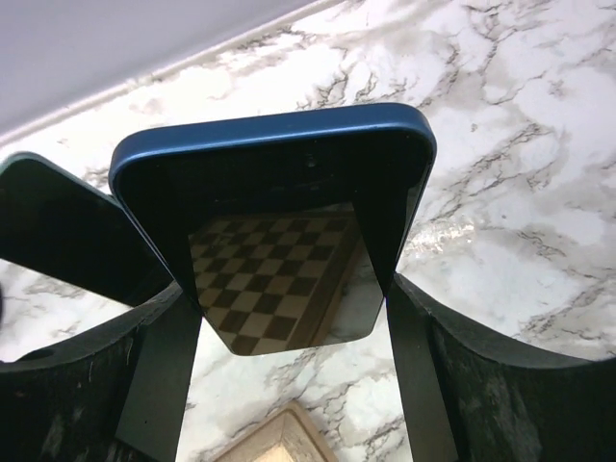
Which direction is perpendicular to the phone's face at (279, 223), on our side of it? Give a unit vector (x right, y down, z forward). (0.12, 0.83, -0.54)
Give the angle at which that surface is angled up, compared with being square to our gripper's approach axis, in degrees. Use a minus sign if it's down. -7
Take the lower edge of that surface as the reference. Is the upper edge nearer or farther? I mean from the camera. nearer
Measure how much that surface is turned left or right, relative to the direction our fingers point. 7 degrees right
